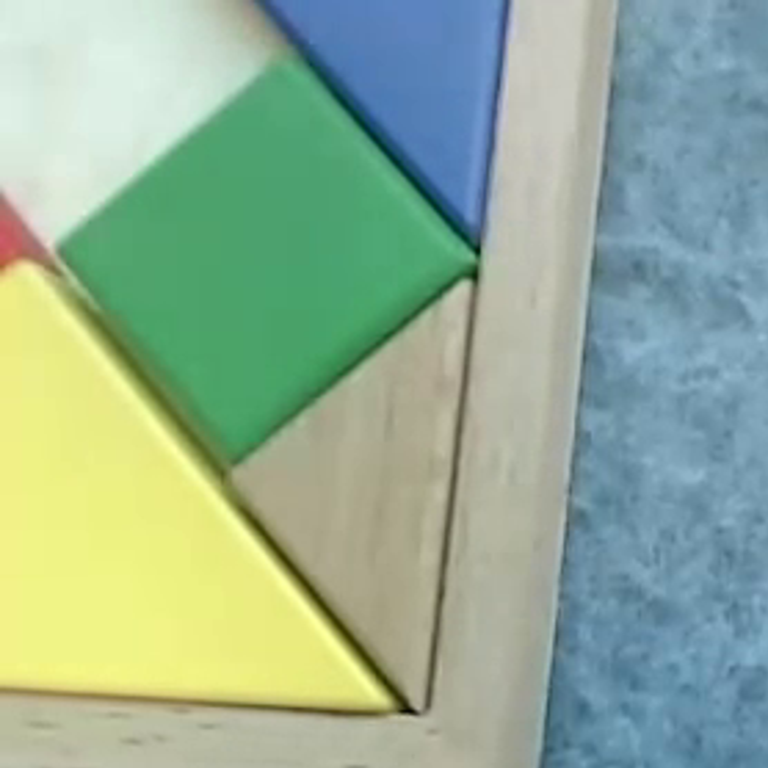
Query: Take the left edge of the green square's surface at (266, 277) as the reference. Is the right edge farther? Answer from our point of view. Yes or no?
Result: No.
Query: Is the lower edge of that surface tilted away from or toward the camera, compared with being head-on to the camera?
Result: Toward.
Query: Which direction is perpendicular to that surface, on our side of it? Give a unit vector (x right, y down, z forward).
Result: x=-0.41, y=-0.32, z=-0.86
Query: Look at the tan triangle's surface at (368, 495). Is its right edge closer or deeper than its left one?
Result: Closer.
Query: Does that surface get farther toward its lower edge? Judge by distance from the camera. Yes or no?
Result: No.
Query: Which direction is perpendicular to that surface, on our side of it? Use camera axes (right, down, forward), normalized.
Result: x=-0.39, y=-0.31, z=-0.87
